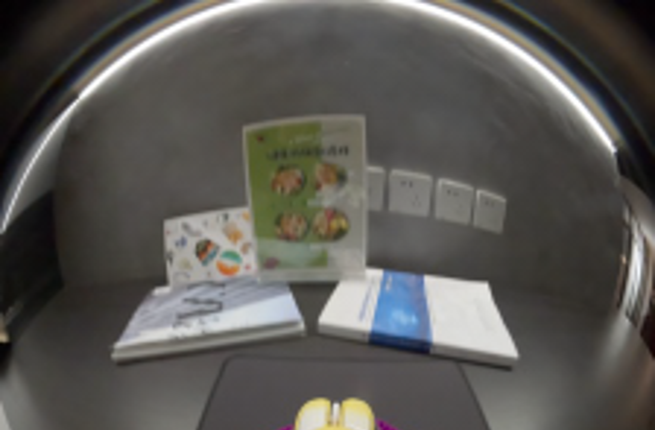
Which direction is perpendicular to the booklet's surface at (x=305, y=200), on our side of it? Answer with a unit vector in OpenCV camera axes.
(-0.04, 0.14, -0.99)
